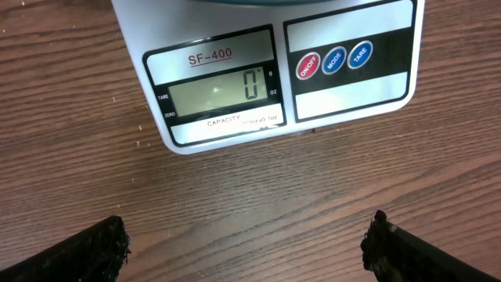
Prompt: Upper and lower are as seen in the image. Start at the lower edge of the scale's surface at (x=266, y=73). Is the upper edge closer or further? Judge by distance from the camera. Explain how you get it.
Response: Normal (right, down, forward): x=0.07, y=0.44, z=-0.90
Result: Closer.

